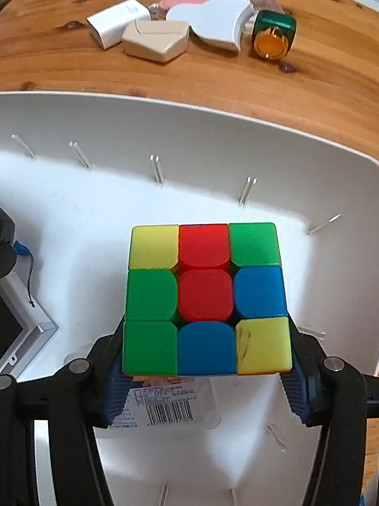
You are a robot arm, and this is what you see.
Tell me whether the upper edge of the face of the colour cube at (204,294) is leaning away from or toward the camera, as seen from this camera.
Away
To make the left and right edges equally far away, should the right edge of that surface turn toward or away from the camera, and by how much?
Turn it away from the camera by 1°
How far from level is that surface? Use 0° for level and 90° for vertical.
14°
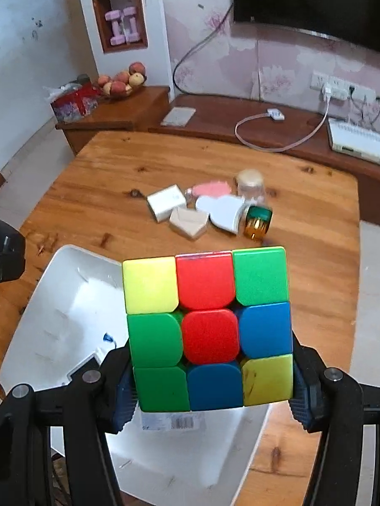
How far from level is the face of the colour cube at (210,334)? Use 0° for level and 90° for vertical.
23°
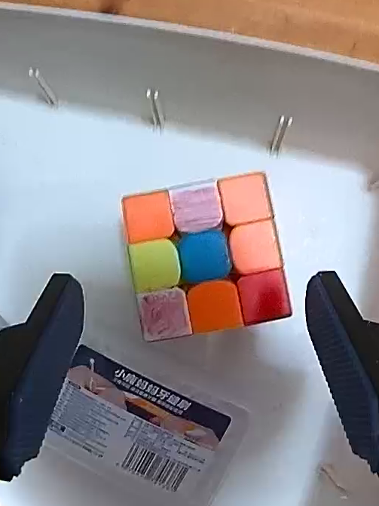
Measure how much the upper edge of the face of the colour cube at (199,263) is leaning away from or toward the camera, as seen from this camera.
Away by 3°
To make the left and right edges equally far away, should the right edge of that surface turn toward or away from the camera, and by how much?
Turn it away from the camera by 3°
